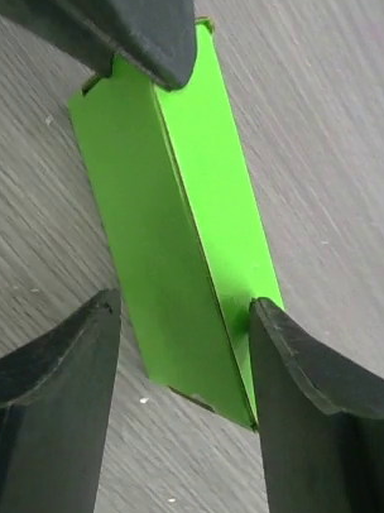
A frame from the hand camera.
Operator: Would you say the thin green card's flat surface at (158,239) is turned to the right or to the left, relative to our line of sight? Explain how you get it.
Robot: Normal (right, down, forward): (-0.83, 0.31, -0.46)
Result: left
